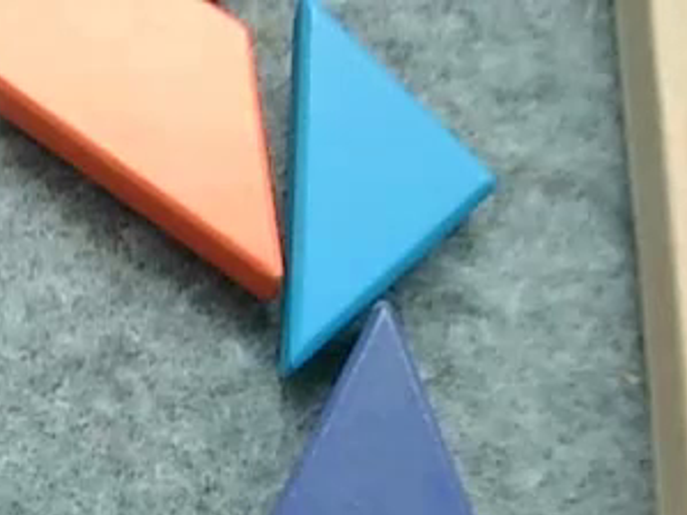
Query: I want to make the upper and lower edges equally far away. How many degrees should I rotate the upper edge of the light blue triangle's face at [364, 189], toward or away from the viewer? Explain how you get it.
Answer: Normal (right, down, forward): (0.16, -0.34, -0.93)
Result: Turn it 23 degrees toward the viewer.
